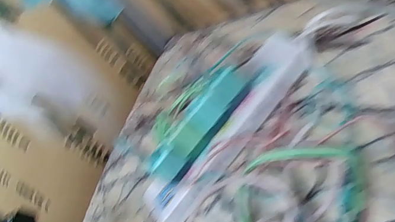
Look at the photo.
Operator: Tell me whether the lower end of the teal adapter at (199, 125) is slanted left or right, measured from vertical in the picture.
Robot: Left.
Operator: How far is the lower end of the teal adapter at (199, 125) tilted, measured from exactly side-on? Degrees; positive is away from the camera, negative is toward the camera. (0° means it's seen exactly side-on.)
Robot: 5
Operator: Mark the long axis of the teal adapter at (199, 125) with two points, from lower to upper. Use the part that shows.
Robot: (159, 179) and (241, 71)
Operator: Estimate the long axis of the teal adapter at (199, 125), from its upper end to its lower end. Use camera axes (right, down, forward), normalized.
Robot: [-0.62, 0.78, 0.05]
